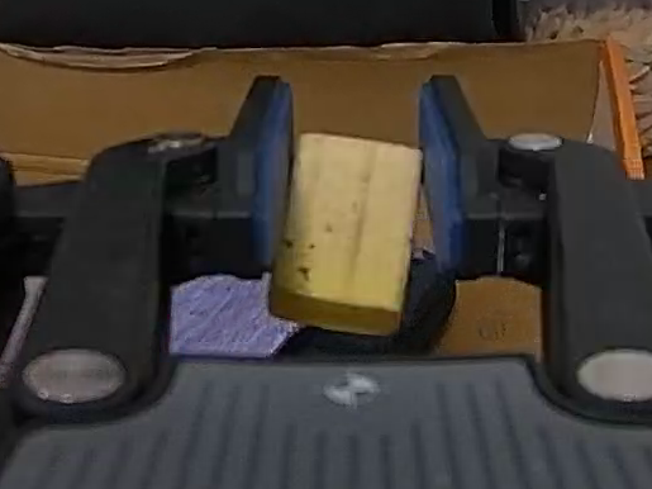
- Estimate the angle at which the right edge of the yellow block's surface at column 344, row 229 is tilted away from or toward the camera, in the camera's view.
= Away by 6°.
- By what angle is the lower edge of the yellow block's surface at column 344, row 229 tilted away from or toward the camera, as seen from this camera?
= Away by 1°.
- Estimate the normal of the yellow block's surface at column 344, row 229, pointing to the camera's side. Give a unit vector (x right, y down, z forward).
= x=0.08, y=0.04, z=-1.00
